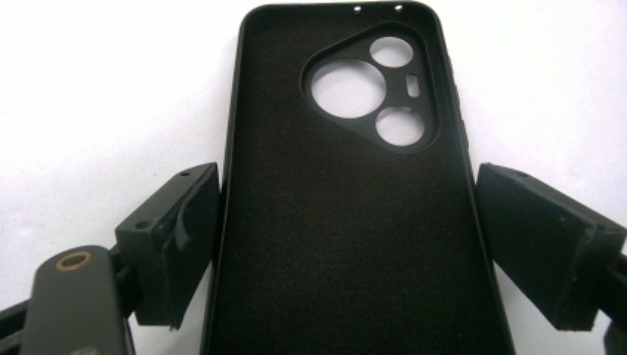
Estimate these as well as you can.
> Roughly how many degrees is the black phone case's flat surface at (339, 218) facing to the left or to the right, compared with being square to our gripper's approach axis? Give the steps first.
Normal (right, down, forward): (-0.01, -0.43, -0.90)
Fingers: (0.00, -0.30, 0.95)
Result: to the left by 1 deg
